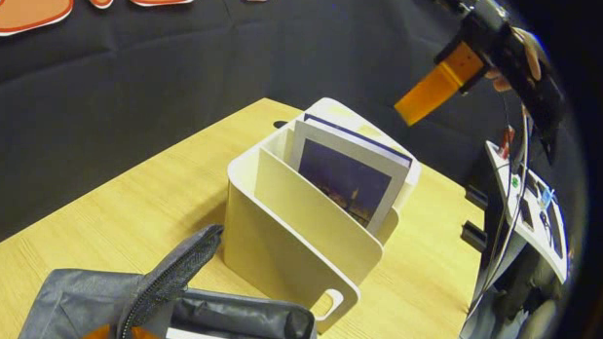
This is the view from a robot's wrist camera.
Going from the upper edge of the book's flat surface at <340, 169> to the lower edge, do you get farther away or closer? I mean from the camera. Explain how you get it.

Normal (right, down, forward): (-0.43, 0.36, -0.83)
Result: farther away

